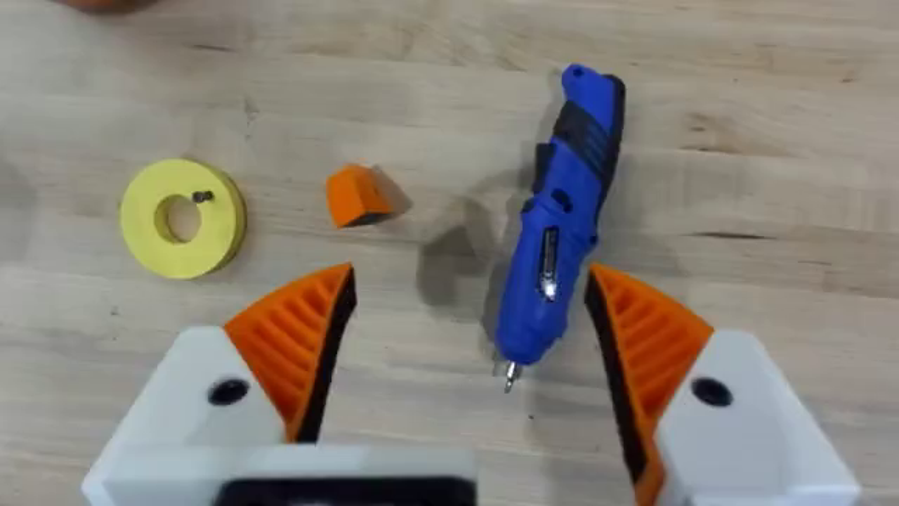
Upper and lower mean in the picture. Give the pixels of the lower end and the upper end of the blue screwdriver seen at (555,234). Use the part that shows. (507,391) and (606,70)
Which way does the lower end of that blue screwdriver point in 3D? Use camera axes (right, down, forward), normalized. x=-0.28, y=0.96, z=0.07
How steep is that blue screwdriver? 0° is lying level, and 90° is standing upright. 3°
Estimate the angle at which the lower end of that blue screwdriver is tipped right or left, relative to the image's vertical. 17° left
